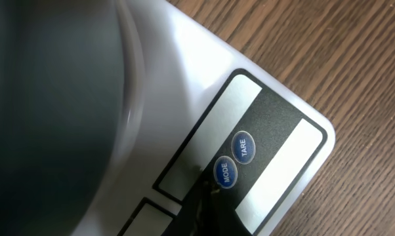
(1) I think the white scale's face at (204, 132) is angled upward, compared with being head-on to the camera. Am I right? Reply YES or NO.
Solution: NO
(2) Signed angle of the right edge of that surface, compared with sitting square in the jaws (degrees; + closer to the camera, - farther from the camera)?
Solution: -2
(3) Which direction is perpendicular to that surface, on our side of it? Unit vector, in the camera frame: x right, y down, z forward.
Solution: x=-0.02, y=0.07, z=-1.00
